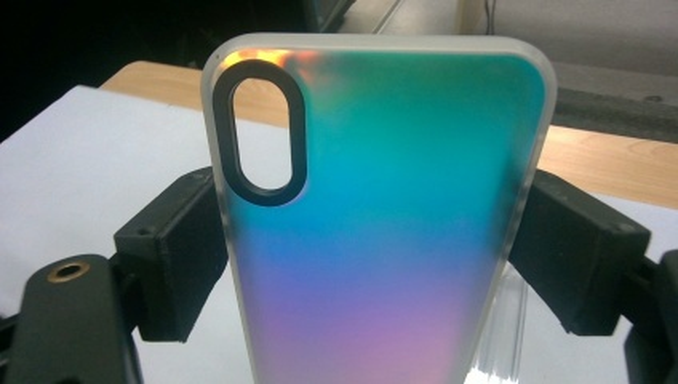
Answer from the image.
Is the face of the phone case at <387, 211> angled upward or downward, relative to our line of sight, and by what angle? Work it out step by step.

Normal (right, down, forward): x=0.00, y=0.46, z=-0.89
Result: 31 deg down.

